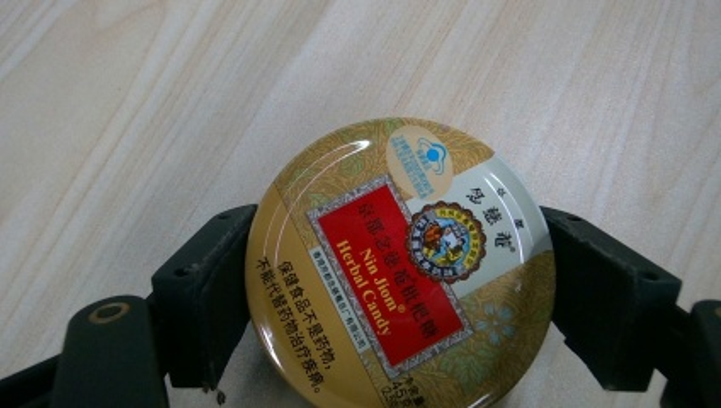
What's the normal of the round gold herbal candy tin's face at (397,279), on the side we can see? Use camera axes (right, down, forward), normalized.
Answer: [0.02, -0.18, -0.98]
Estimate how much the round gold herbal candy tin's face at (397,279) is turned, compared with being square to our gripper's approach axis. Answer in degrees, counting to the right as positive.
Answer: 1
